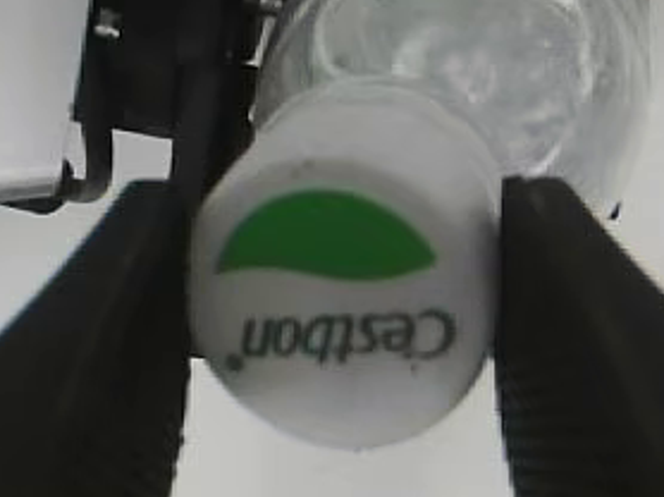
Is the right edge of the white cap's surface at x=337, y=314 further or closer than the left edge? closer
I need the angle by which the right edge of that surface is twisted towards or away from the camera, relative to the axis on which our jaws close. towards by 13°
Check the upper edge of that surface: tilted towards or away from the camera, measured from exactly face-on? towards
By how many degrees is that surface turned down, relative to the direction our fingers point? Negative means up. -14
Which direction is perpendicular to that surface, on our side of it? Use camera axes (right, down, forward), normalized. x=-0.23, y=0.37, z=-0.90
